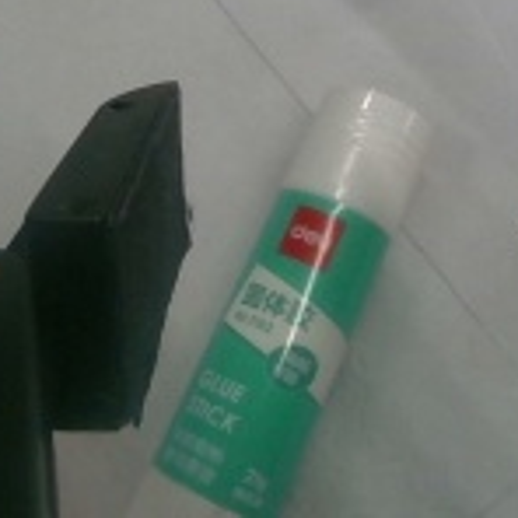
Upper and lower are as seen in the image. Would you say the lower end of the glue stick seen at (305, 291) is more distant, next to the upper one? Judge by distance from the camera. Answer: no
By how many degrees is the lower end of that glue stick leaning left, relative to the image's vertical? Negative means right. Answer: 23
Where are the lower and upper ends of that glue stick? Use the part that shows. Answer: (211, 510) and (388, 95)
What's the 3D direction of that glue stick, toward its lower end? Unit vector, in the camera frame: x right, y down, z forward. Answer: [-0.41, 0.89, -0.18]
